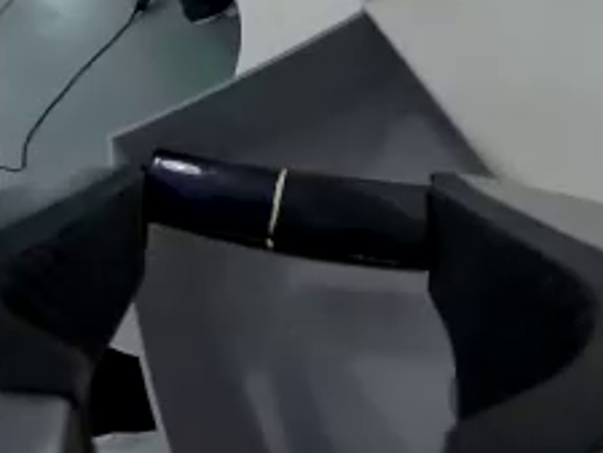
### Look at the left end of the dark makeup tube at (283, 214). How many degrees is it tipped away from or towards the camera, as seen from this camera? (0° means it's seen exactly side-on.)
Away from the camera by 4 degrees

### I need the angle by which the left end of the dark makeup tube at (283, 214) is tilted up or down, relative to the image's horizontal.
Up by 9 degrees

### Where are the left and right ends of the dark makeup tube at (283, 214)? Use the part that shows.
(141, 184) and (430, 232)

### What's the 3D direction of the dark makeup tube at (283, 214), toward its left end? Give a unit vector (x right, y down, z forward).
[-0.99, -0.15, 0.01]

